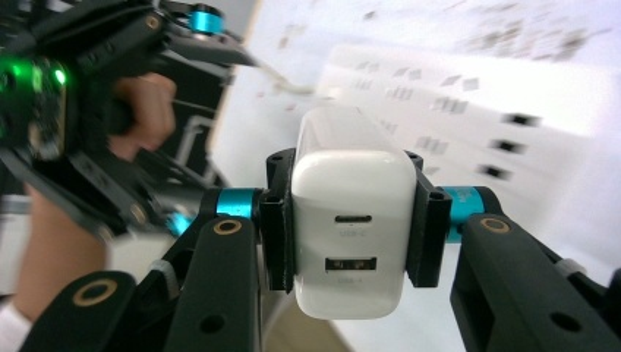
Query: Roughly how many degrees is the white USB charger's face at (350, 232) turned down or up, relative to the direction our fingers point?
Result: 2° down
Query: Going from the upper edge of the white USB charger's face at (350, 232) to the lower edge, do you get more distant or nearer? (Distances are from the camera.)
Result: More distant
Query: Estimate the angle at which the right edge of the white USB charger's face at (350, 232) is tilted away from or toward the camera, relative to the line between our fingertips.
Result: 1° toward
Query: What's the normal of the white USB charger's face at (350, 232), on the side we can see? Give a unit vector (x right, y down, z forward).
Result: (-0.01, 0.33, -0.95)
